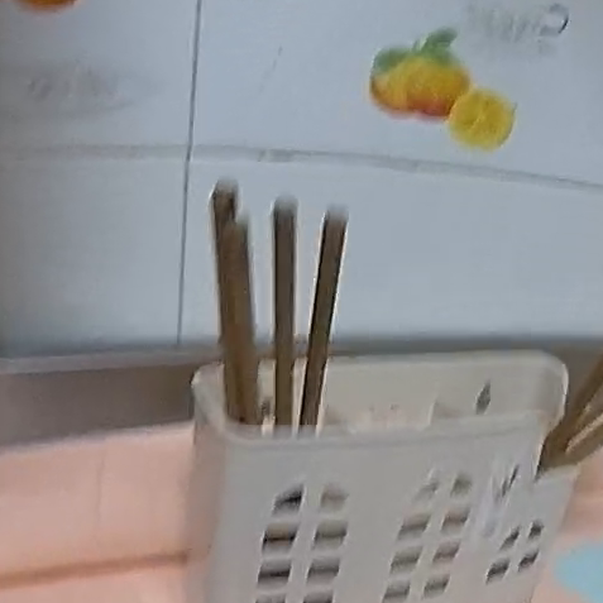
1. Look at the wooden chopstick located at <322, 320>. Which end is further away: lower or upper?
the lower end
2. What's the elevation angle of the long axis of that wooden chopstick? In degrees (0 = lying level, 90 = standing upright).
68 deg
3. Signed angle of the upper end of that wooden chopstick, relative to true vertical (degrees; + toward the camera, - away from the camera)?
22
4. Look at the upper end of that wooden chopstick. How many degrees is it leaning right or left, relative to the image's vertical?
7 deg right
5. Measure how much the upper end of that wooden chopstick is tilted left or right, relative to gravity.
0 deg
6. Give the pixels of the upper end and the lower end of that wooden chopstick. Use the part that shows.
<335, 210> and <307, 430>
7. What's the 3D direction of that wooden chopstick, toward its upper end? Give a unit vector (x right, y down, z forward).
[0.08, -0.77, -0.64]
